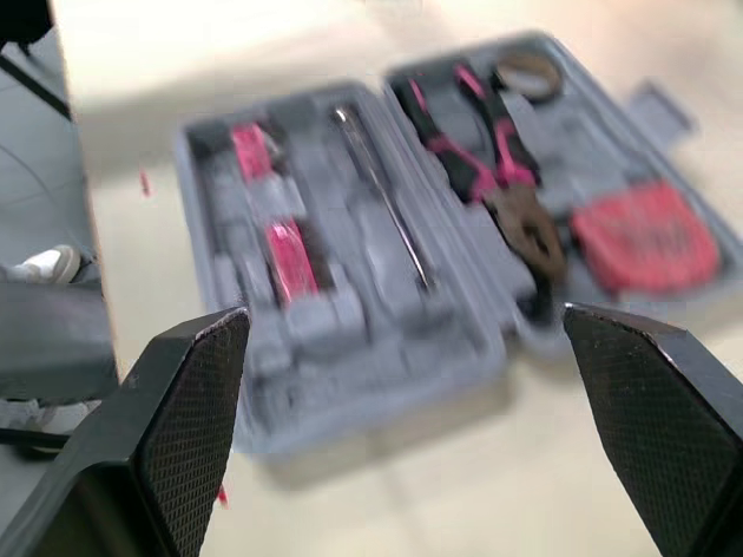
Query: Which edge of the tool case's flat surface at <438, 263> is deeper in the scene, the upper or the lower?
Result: The upper edge.
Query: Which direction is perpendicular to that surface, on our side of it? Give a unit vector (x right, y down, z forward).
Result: [-0.11, -0.52, -0.85]
